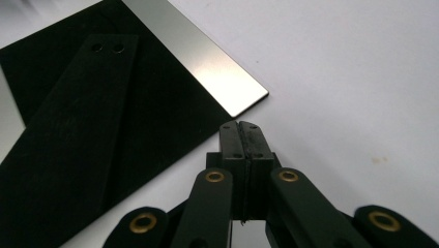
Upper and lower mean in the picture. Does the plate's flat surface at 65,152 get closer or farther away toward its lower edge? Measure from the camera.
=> closer
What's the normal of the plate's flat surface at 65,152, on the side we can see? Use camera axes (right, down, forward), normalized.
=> (-0.02, -0.42, -0.91)
